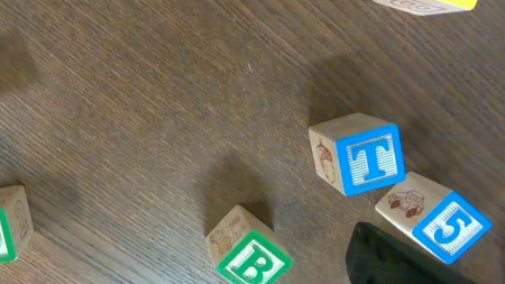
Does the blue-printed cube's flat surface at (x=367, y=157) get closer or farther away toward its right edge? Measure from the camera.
Farther away.
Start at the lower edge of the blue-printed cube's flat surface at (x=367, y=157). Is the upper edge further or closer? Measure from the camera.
Closer.
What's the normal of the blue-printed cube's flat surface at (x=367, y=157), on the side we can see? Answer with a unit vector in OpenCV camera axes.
(0.25, 0.25, -0.93)
